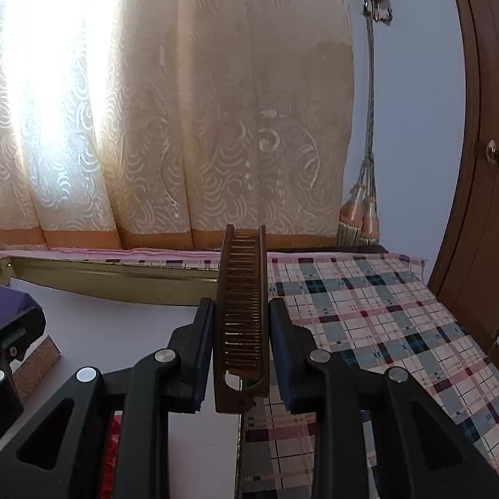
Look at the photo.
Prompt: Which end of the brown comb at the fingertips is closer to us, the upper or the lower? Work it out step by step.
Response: Ends: upper column 245, row 225; lower column 239, row 413
Axis, lower to upper (right, down, forward): x=0.01, y=-0.81, z=0.59
Result: lower

